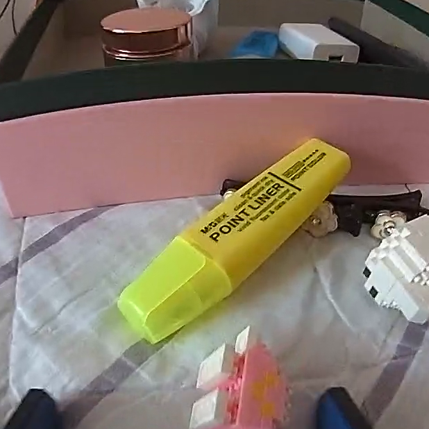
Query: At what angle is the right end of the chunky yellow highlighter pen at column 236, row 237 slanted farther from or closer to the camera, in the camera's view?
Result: 31° farther
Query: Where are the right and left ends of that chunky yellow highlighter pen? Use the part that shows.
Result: column 339, row 145 and column 131, row 329
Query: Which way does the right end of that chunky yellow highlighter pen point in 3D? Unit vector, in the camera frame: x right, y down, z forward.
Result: (0.68, -0.56, 0.46)
